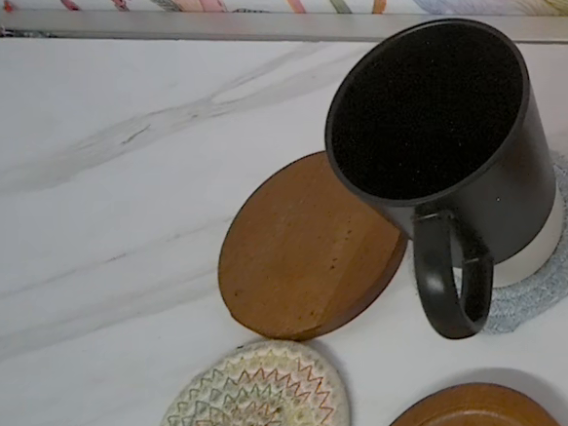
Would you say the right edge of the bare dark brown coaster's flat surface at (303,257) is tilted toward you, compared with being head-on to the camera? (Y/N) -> Y
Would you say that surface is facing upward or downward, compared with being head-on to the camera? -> Up
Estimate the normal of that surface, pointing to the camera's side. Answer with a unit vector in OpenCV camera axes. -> [-0.54, -0.48, -0.69]
